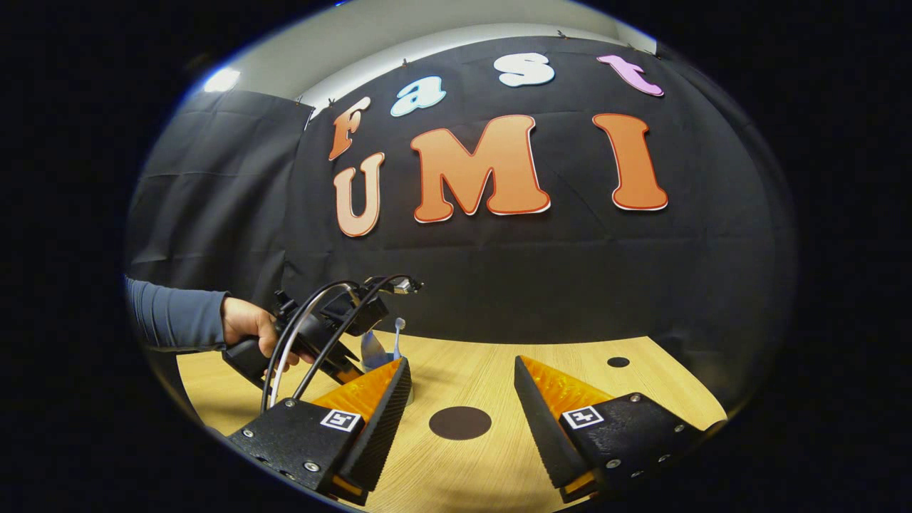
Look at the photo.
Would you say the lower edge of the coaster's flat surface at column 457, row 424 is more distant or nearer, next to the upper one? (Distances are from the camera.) Nearer
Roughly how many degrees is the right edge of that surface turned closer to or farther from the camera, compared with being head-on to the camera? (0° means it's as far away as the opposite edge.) Closer by 4°
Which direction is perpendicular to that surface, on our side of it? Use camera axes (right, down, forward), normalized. (-0.05, -1.00, -0.03)
